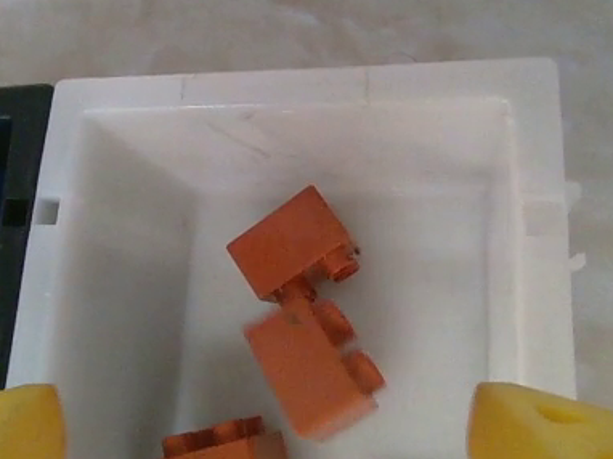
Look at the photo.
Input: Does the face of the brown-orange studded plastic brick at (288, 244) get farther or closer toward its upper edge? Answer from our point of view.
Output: Farther.
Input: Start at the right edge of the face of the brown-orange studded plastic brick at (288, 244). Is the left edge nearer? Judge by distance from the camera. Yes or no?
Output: No.
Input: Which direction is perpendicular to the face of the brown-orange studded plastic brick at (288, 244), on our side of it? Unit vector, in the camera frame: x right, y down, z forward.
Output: x=-0.16, y=-0.16, z=-0.97
